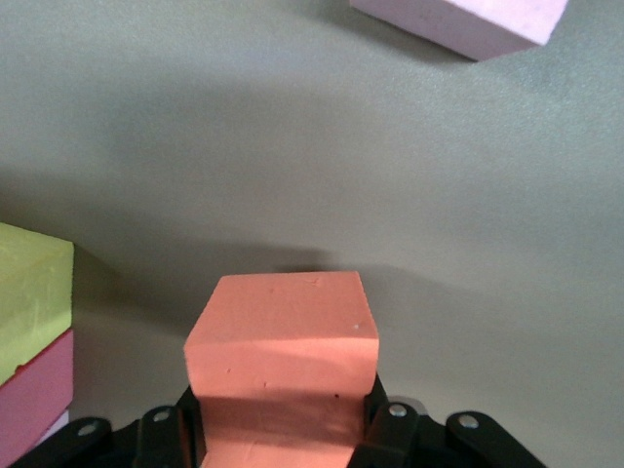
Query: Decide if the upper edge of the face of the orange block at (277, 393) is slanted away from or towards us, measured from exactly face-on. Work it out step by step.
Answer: Normal (right, down, forward): [0.02, 0.27, -0.96]
Result: Towards us.
